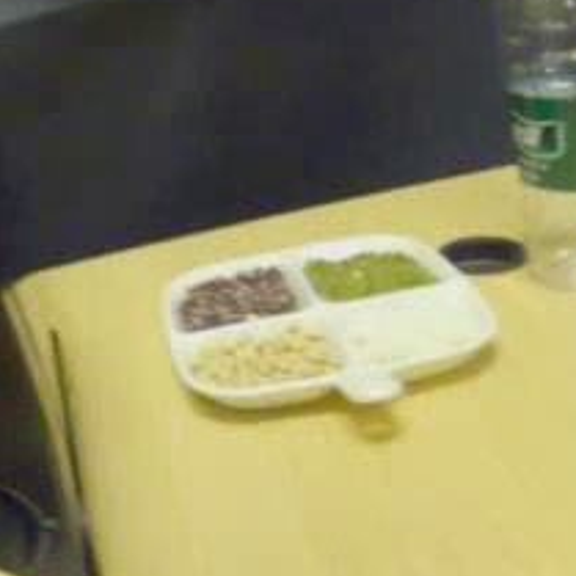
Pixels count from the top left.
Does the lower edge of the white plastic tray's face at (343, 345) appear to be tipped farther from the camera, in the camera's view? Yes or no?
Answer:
no
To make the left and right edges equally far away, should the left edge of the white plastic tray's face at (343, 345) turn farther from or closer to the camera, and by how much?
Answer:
turn it 6° closer to the camera
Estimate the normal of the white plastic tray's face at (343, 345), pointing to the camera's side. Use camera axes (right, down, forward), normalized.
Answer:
x=-0.10, y=-0.89, z=-0.44
